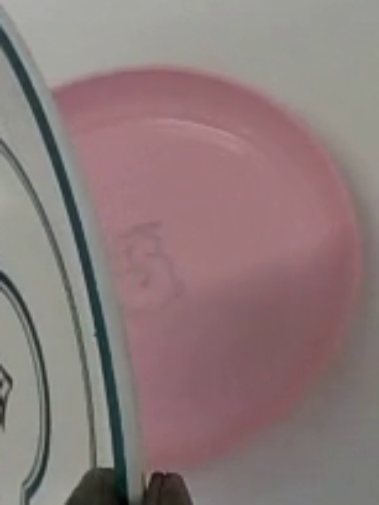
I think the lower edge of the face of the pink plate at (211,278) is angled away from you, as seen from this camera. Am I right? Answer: no
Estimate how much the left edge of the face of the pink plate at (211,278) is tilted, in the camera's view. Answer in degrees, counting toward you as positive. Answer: -8
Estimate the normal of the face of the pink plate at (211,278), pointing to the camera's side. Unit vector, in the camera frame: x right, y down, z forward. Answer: x=-0.15, y=-0.38, z=-0.91
